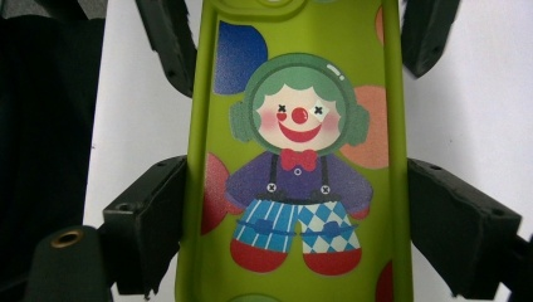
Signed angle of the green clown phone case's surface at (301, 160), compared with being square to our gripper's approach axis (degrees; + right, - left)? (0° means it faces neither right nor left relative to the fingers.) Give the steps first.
Normal (right, down, forward): x=-0.02, y=-0.16, z=-0.99
Fingers: x=0.00, y=-0.30, z=0.96
Result: -2

